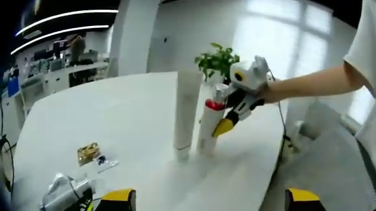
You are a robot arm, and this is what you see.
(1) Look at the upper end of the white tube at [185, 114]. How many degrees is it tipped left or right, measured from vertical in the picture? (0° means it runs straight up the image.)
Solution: Right by 7°.
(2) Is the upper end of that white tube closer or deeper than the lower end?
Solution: Closer.
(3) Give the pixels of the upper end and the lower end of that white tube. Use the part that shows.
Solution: [191, 70] and [181, 158]
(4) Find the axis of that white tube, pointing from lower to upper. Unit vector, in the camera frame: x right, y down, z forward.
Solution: (0.11, -0.94, -0.32)
